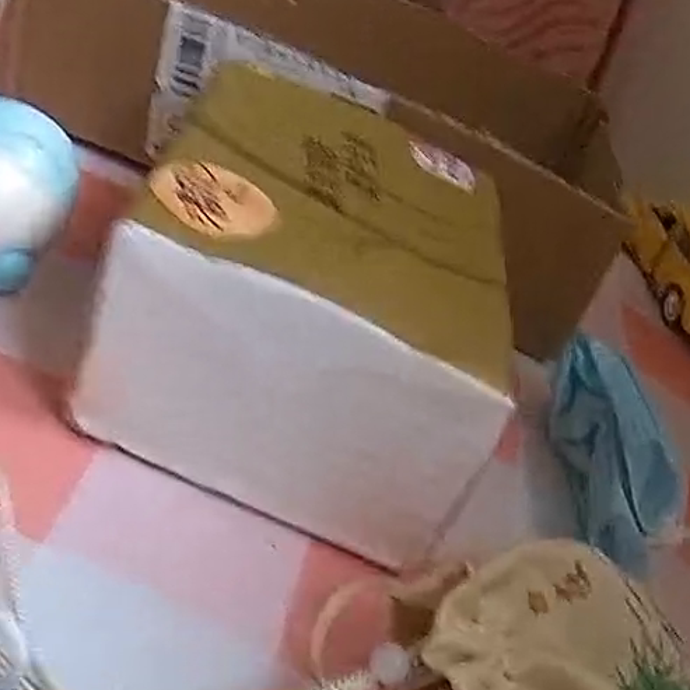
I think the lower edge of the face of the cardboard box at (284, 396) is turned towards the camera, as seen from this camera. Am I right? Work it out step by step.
Normal (right, down, forward): [-0.10, 0.47, -0.88]
Result: no

